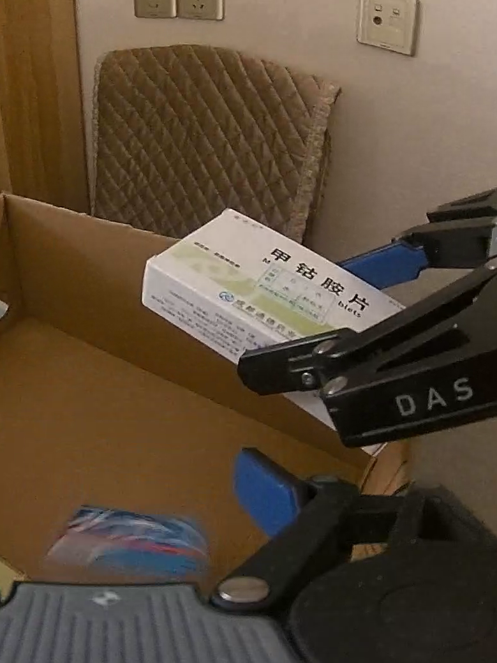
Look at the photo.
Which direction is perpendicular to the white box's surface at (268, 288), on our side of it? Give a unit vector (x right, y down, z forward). [0.26, -0.68, -0.69]
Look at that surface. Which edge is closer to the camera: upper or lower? lower
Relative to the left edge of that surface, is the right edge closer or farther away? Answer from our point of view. farther away
